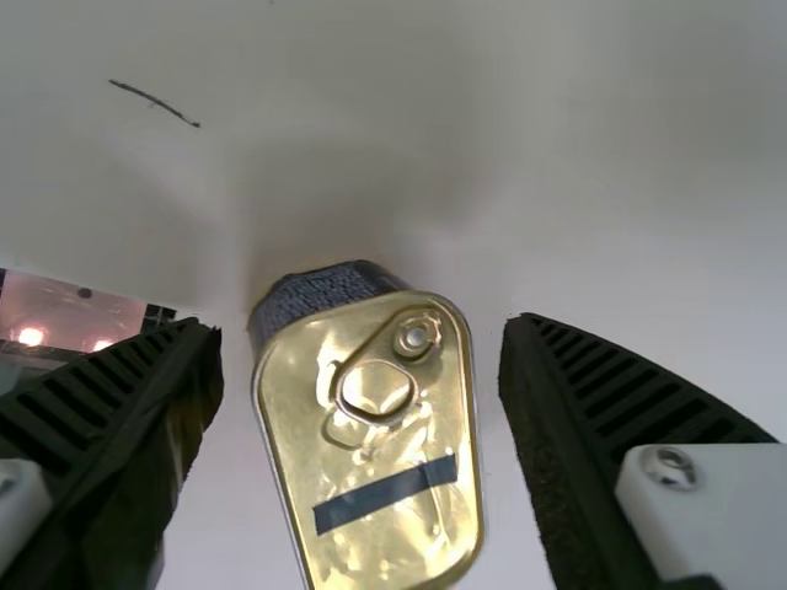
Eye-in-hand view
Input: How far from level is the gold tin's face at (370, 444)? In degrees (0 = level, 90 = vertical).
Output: 11 degrees.
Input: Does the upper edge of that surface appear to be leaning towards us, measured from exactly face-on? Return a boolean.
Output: True
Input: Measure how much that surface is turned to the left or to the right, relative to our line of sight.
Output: Right by 12 degrees.
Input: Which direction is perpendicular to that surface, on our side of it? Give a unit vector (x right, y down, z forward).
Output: (0.23, 0.17, -0.96)
